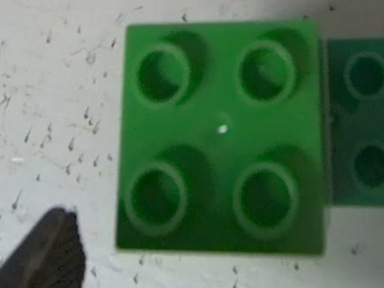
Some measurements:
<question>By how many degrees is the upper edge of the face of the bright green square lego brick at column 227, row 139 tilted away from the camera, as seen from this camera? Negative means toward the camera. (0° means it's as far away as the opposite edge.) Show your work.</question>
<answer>Normal (right, down, forward): x=-0.24, y=0.09, z=-0.97
Result: -5</answer>
